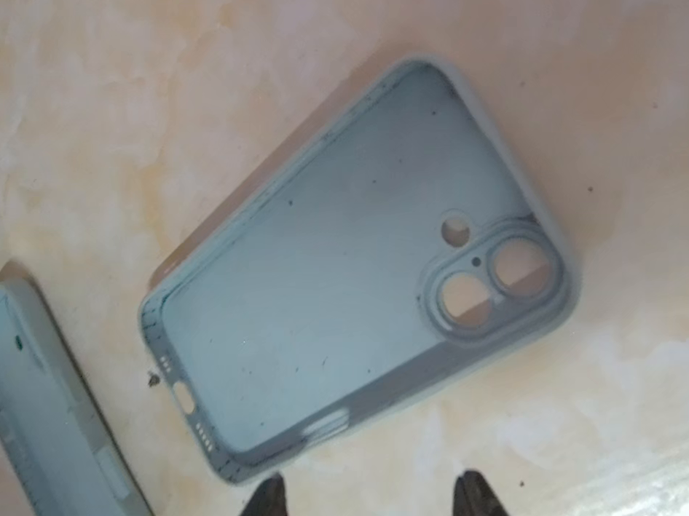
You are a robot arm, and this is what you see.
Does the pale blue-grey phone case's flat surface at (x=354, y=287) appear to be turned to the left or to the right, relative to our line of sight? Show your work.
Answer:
Normal (right, down, forward): x=-0.47, y=0.22, z=-0.85
Result: left
